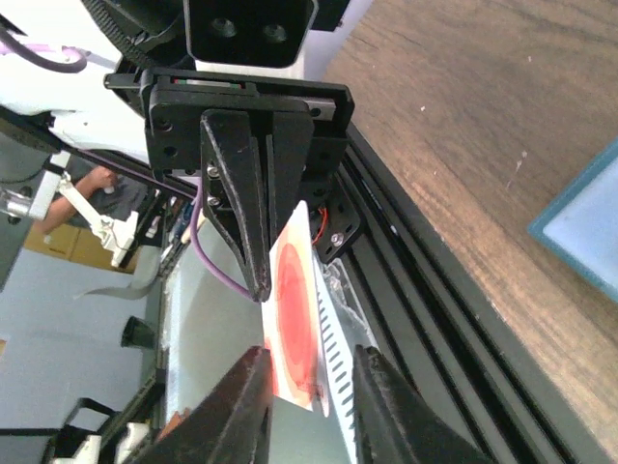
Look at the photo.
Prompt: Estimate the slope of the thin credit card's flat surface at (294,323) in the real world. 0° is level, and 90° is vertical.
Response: 28°.

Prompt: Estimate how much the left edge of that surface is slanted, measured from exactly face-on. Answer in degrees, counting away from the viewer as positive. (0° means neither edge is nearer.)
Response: 76

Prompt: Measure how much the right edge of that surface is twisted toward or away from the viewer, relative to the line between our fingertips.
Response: 72° toward the viewer.

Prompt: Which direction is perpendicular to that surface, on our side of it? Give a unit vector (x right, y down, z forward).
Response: [-0.95, 0.03, -0.30]

